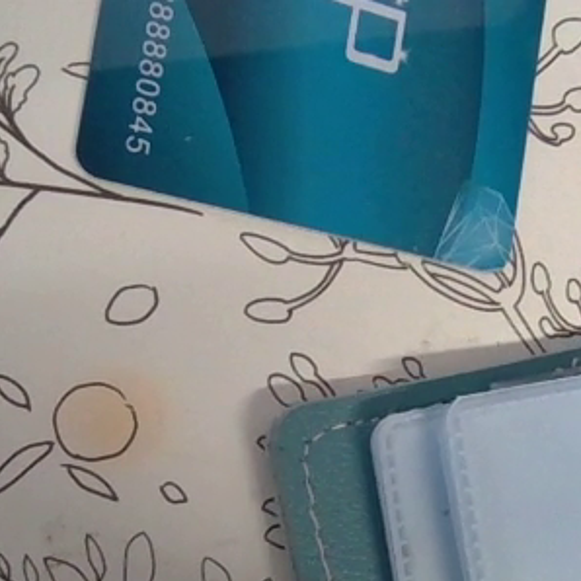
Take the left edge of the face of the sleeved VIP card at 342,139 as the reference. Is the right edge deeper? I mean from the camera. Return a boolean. true
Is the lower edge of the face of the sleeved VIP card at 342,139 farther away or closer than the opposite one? closer
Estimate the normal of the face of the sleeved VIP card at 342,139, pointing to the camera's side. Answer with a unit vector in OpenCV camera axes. [0.23, -0.20, -0.95]
